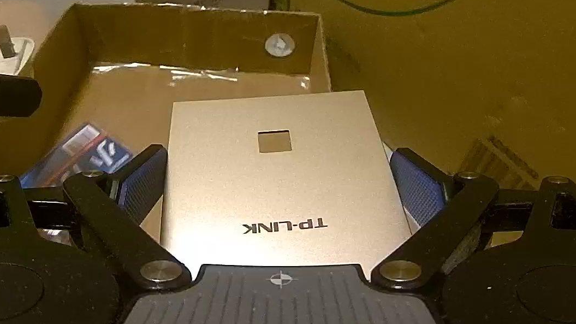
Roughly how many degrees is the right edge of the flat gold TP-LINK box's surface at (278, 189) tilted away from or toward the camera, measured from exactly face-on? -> 0°.
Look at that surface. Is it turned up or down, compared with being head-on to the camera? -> Up.
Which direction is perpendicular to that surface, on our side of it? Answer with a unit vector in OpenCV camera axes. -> (0.01, -0.55, -0.83)
